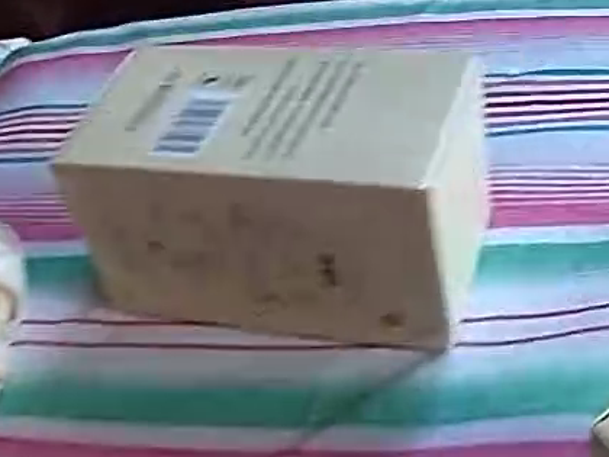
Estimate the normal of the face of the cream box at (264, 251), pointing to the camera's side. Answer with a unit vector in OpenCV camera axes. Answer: x=-0.33, y=0.66, z=-0.68
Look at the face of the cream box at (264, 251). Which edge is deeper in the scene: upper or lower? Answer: Lower.
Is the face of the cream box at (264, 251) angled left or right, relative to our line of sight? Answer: Left.
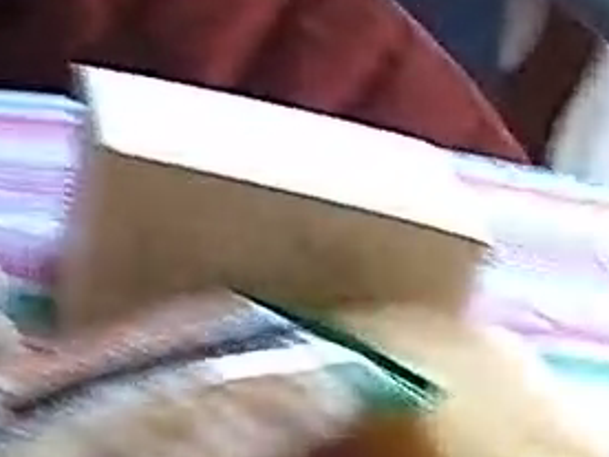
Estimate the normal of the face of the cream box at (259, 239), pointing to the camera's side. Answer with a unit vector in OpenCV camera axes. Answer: x=0.18, y=0.40, z=-0.90
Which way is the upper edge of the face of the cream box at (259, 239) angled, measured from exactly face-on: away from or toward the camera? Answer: Toward.
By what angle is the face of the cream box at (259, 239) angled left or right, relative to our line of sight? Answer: 10 degrees right.
